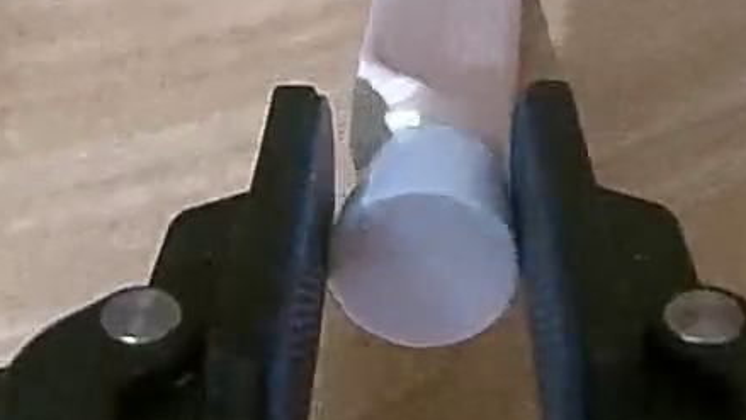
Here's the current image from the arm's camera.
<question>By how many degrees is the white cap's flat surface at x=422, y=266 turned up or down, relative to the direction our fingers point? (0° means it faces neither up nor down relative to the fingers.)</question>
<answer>Up by 1 degree.</answer>
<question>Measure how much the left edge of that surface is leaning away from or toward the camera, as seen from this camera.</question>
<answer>0 degrees.</answer>
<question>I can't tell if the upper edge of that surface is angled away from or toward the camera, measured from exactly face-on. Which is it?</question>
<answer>Toward the camera.</answer>
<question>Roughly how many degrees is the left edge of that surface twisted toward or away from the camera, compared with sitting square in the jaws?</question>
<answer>0 degrees.</answer>
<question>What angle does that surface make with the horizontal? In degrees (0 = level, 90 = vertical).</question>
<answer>63 degrees.</answer>
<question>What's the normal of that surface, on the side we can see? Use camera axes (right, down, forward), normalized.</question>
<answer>x=-0.04, y=0.56, z=-0.83</answer>
